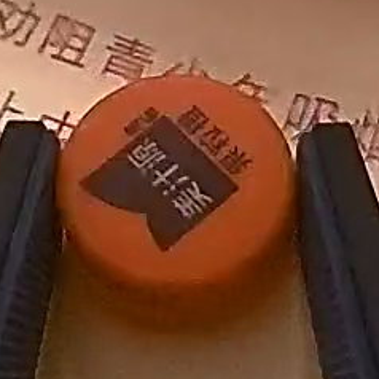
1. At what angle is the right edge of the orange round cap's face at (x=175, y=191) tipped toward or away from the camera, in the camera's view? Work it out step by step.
Normal (right, down, forward): x=-0.06, y=-0.36, z=-0.93
Result: 5 degrees toward
